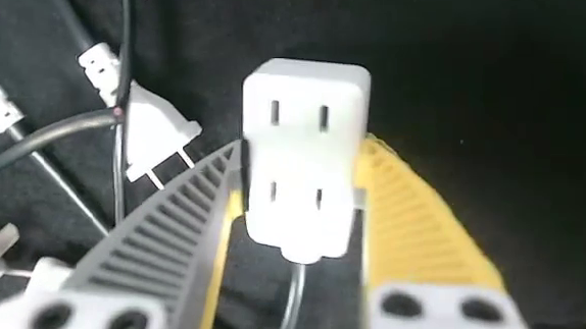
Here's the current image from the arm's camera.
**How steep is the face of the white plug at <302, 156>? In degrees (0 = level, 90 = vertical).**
1 degree

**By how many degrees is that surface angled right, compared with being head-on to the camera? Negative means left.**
-8

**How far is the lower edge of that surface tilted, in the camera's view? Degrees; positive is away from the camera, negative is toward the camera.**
24

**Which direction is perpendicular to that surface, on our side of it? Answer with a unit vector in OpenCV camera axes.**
x=-0.15, y=0.42, z=-0.89

